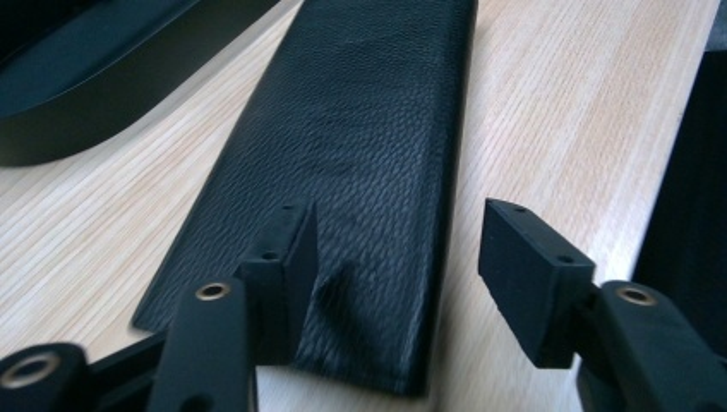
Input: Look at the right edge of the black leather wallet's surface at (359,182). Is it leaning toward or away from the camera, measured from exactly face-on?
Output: toward
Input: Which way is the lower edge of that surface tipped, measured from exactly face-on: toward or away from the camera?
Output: toward
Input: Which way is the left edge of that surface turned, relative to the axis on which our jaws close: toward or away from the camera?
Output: away
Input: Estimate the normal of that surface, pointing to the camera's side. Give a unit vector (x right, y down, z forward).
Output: x=-0.17, y=-0.50, z=-0.85
